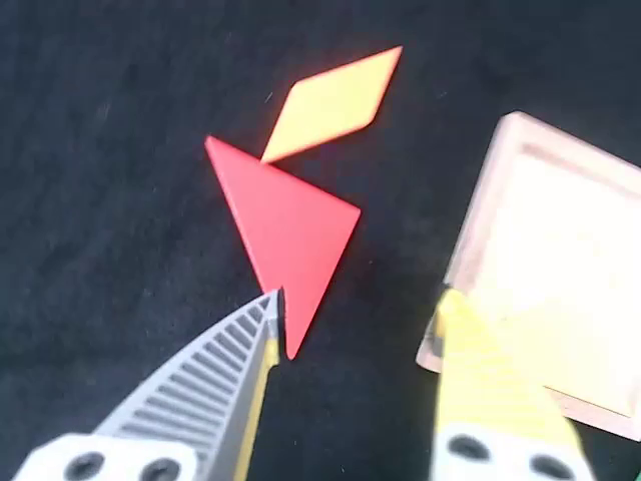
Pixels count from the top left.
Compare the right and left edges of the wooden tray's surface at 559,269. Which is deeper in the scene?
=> Right.
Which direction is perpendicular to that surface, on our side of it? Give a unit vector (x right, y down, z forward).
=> x=0.17, y=0.05, z=-0.98
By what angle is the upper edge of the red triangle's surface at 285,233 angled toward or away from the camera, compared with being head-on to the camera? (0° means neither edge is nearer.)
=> 0 deg.
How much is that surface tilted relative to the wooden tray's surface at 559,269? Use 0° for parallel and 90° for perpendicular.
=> 2 deg.
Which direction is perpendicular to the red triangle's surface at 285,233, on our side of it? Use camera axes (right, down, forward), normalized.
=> x=0.17, y=0.02, z=-0.99
